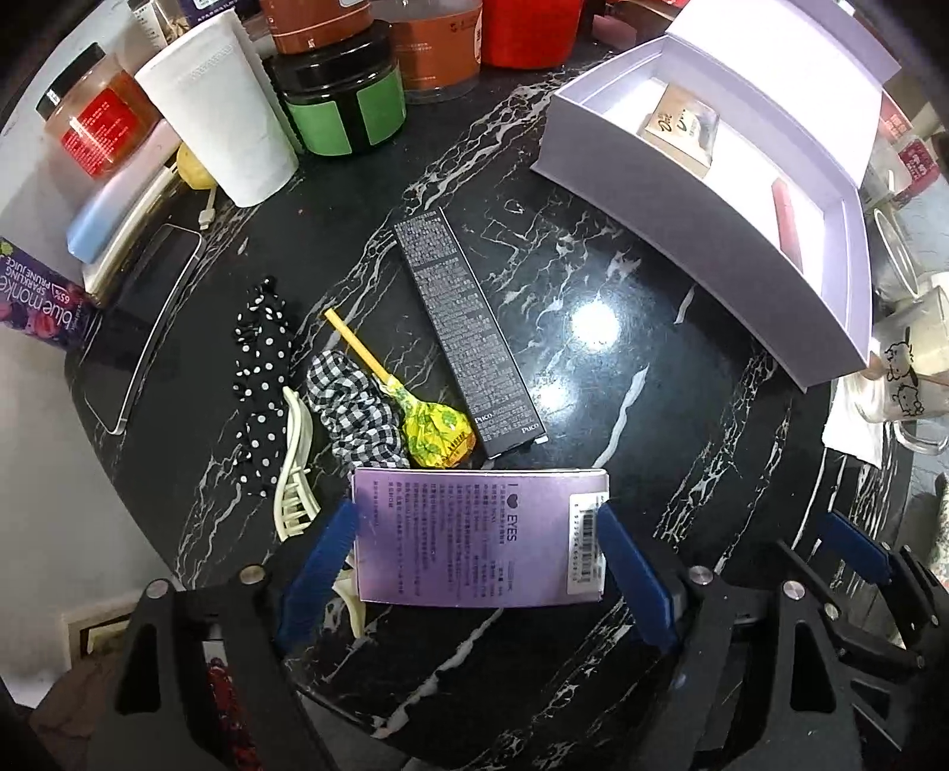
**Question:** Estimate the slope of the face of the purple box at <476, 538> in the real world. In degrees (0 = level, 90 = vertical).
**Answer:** 1°.

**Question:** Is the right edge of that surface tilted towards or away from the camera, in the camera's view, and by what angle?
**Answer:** Away by 2°.

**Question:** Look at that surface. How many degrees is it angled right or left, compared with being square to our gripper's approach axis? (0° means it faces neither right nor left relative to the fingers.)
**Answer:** Right by 1°.

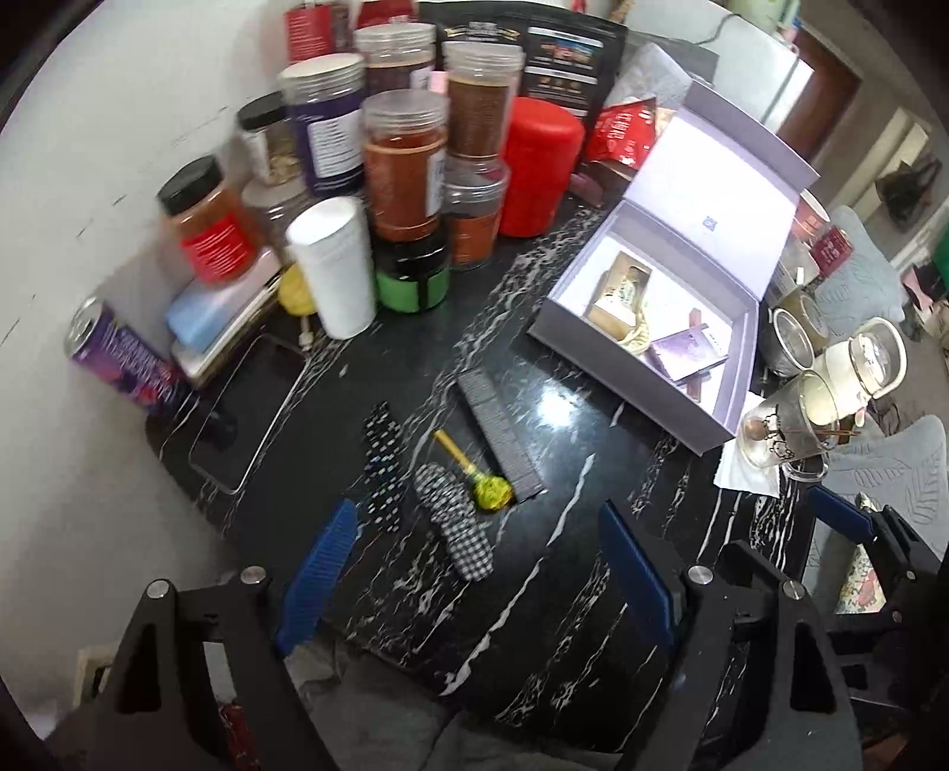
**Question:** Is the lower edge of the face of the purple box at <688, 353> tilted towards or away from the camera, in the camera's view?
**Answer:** Towards.

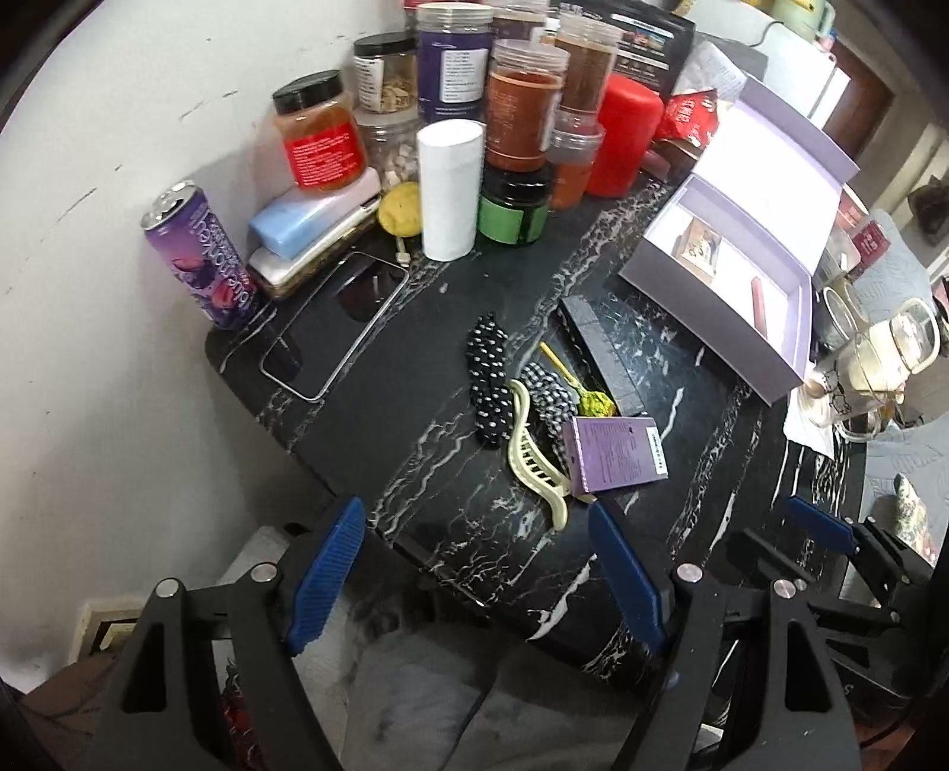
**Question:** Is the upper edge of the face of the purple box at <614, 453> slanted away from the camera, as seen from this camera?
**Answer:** Yep.

